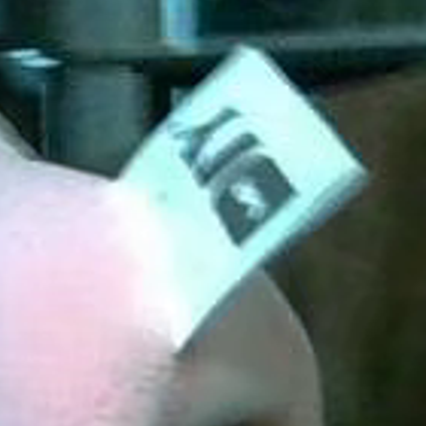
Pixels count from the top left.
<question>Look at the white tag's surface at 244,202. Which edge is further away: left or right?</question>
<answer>the left edge</answer>
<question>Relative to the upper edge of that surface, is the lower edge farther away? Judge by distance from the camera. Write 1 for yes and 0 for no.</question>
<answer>0</answer>
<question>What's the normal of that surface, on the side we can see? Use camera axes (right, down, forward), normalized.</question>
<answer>(-0.52, -0.48, -0.71)</answer>
